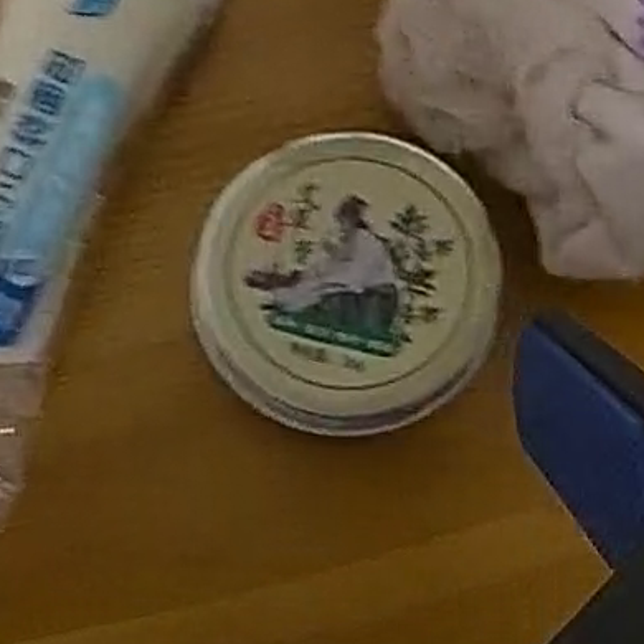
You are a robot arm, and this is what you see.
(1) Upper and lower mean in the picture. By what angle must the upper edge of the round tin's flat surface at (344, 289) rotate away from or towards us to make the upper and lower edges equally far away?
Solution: turn it towards us by 16 deg
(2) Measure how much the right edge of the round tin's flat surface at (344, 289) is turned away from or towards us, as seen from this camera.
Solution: away from us by 2 deg
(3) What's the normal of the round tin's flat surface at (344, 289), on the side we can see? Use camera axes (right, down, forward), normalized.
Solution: (0.01, -0.25, -0.97)
